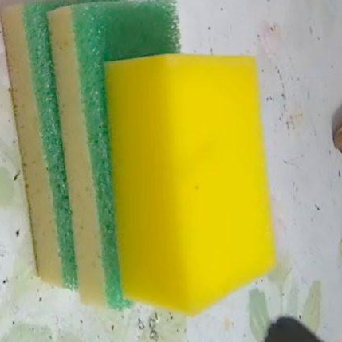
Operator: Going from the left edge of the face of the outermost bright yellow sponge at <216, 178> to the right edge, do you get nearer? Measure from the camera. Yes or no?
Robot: no
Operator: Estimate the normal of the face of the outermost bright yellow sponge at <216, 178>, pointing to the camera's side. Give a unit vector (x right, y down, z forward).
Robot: x=0.83, y=0.02, z=-0.56
